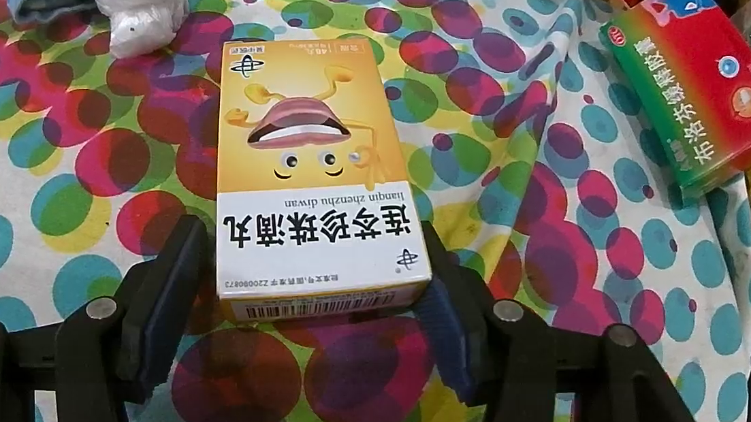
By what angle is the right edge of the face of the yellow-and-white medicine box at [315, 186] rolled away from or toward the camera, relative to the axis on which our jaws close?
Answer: 2° away from the camera
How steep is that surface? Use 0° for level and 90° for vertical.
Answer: 2°
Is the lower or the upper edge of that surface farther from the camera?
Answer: The upper edge
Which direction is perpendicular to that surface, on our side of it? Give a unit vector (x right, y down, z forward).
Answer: (0.17, -0.44, -0.88)
